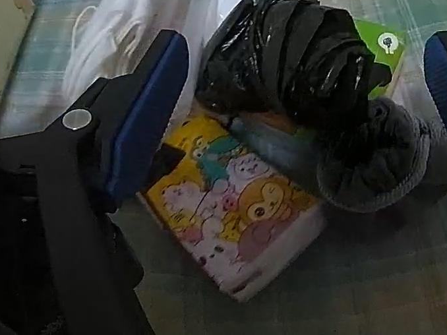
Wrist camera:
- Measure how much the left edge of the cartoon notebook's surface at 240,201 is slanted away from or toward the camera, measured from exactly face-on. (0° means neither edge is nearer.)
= 21° away from the camera
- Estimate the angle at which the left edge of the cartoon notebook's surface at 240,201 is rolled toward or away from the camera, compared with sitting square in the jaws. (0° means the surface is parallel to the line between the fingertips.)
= 13° away from the camera
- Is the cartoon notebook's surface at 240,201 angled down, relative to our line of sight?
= no
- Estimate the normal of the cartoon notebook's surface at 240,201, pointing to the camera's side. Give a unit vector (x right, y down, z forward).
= (-0.36, -0.42, -0.83)
